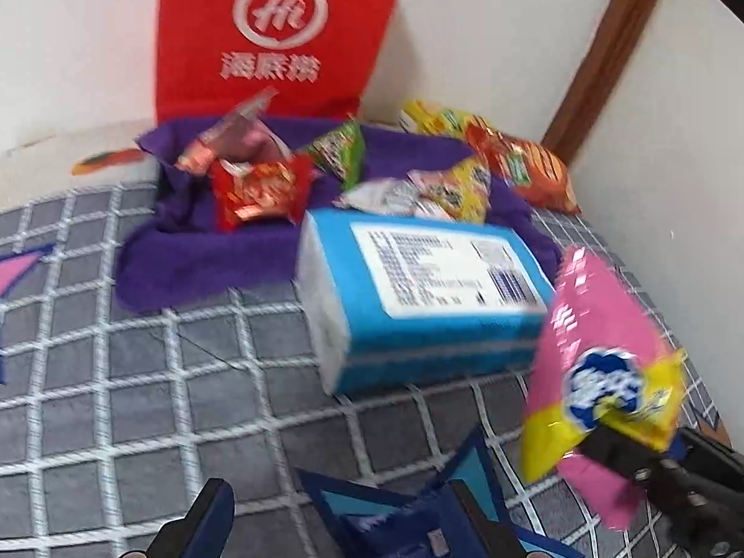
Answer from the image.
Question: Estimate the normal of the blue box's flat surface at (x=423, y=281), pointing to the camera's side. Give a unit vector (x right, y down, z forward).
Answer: (0.30, -0.66, -0.69)

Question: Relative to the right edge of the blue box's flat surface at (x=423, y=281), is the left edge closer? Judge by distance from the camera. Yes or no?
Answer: Yes.

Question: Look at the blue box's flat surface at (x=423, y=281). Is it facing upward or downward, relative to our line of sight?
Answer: Up.

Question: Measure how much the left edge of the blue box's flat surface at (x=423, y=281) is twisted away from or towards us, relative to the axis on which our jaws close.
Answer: 12° towards.

